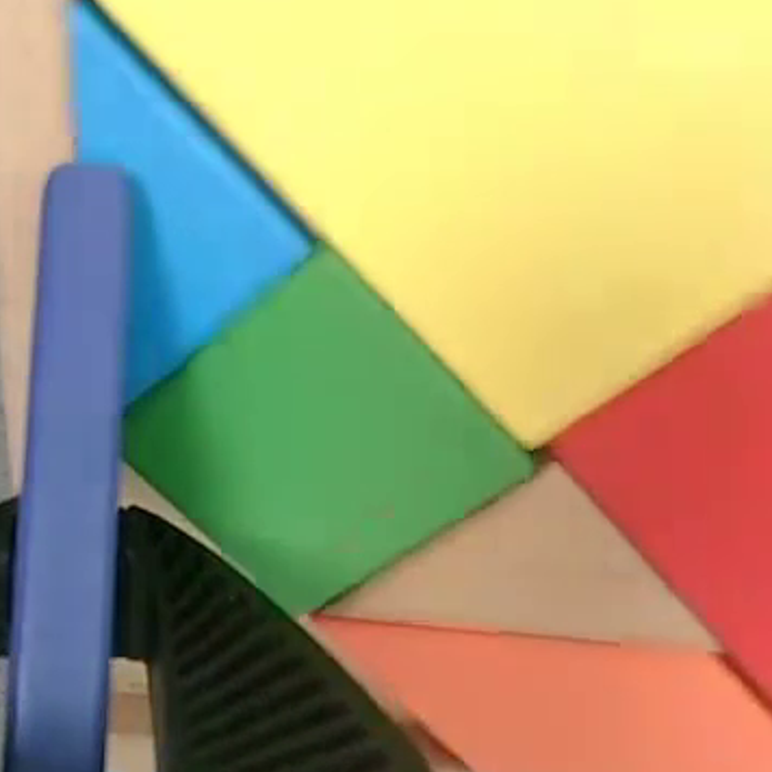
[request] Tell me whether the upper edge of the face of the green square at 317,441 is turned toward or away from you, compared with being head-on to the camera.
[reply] toward
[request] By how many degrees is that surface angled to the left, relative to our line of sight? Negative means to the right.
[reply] -2
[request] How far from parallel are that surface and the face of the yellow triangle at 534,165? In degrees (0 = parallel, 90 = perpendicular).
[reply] 0 deg
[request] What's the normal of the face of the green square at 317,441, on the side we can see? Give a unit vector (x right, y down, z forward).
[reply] (0.09, 0.46, -0.88)
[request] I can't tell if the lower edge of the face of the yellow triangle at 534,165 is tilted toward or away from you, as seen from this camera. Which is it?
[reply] away
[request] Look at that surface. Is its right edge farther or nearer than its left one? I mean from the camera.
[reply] farther
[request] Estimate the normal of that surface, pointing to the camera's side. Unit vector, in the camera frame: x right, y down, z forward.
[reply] (0.10, 0.46, -0.88)
